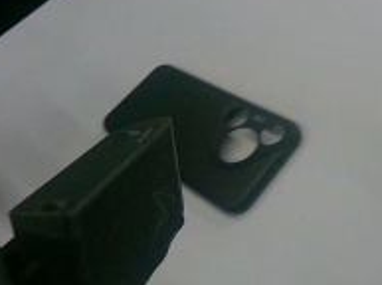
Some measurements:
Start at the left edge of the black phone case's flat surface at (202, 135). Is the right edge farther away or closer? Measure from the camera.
closer
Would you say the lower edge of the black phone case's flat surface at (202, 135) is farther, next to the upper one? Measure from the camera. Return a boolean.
false
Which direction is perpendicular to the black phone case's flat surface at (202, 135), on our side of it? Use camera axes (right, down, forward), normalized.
(-0.47, -0.56, -0.68)
